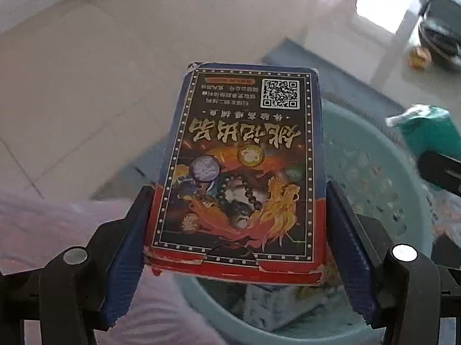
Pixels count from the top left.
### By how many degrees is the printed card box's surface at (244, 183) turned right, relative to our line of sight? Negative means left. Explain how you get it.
Normal (right, down, forward): [-0.07, -0.42, -0.90]
Result: -2

